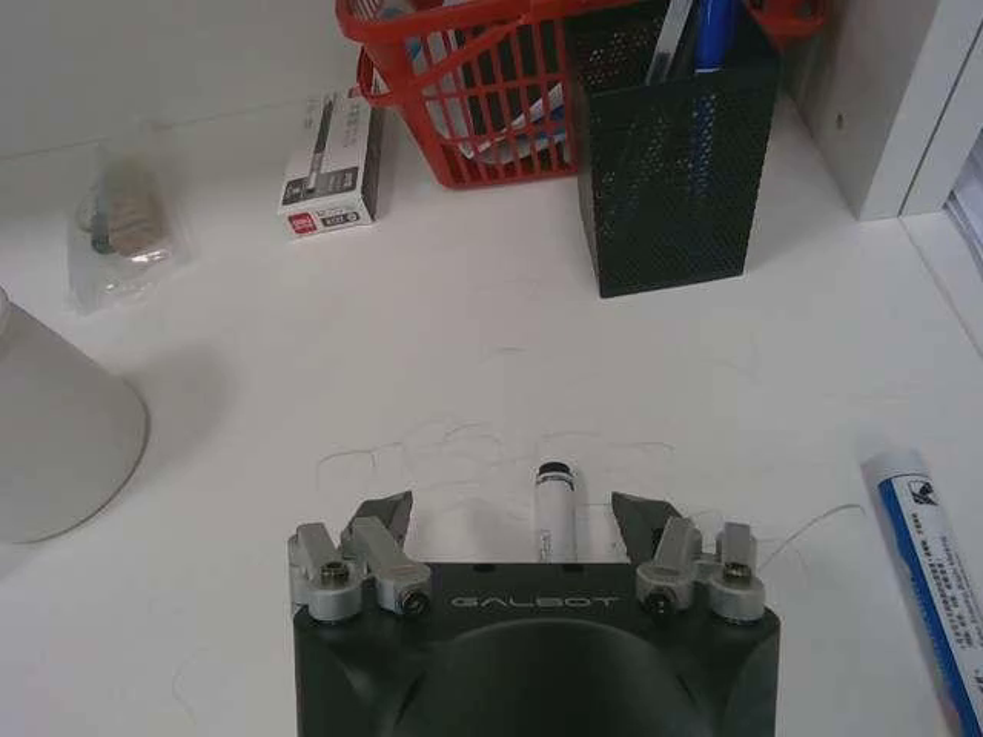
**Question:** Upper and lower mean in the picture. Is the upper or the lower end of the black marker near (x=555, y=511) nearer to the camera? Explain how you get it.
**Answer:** Ends: lower (x=558, y=562); upper (x=552, y=461)
Axis, upper to lower (right, down, forward): x=0.01, y=0.87, z=-0.49
Result: the lower end

